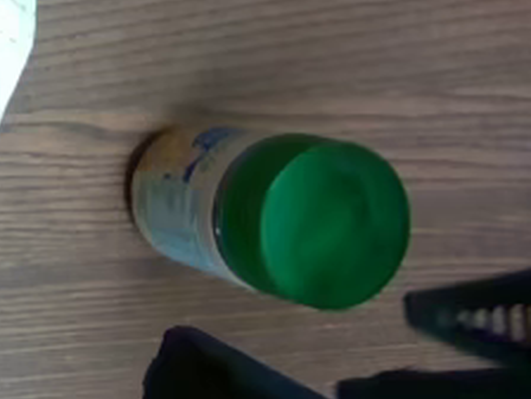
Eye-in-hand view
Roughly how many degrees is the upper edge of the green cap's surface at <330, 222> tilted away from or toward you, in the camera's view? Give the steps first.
Normal (right, down, forward): [0.31, 0.05, -0.95]
Result: 4° toward.
